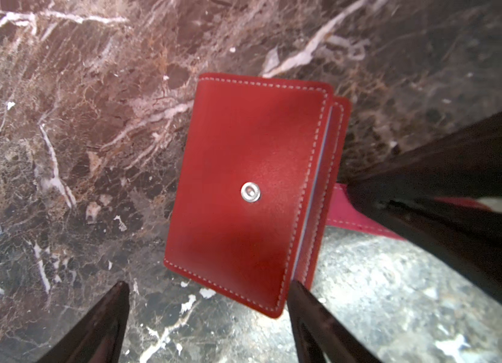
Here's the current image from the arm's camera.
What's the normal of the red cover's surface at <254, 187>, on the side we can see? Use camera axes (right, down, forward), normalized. (-0.14, 0.02, -0.99)
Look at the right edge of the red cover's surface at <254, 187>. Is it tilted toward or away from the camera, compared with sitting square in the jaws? toward the camera
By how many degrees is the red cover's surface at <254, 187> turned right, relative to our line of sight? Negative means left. -7
